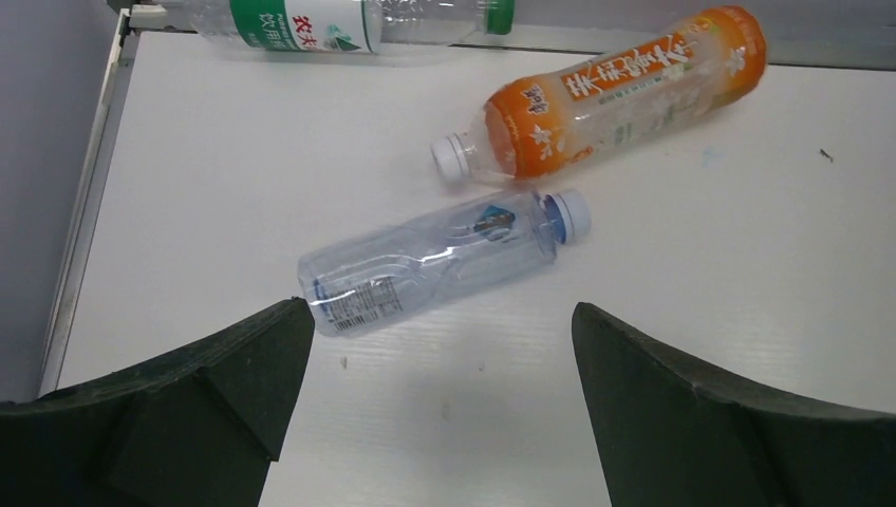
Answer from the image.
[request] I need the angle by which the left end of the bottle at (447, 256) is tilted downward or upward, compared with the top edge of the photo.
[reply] down by 21 degrees
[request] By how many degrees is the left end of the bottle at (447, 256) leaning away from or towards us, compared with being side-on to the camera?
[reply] towards by 6 degrees
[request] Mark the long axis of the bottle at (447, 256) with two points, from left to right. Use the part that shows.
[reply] (309, 309) and (585, 203)
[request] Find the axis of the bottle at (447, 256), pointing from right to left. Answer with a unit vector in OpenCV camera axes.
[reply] (-0.93, 0.36, -0.10)
